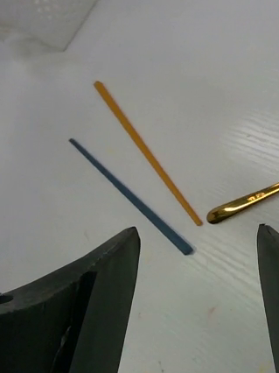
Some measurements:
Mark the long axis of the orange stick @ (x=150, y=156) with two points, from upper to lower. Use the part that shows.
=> (x=95, y=81) and (x=200, y=225)
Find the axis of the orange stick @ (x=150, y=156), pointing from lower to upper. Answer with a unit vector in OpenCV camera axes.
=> [-0.48, -0.72, 0.51]
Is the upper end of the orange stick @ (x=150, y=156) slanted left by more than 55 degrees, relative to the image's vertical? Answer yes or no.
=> No.
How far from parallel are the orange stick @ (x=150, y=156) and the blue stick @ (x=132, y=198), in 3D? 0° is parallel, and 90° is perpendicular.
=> 13 degrees.
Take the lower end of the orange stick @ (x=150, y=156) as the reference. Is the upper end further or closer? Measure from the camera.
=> Further.
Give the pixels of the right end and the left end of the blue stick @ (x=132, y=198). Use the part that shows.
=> (x=191, y=254) and (x=70, y=139)
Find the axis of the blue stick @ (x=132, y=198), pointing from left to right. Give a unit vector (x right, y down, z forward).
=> [0.59, 0.54, -0.60]
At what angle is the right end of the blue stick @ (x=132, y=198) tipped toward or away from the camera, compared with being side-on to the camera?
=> Toward the camera by 38 degrees.
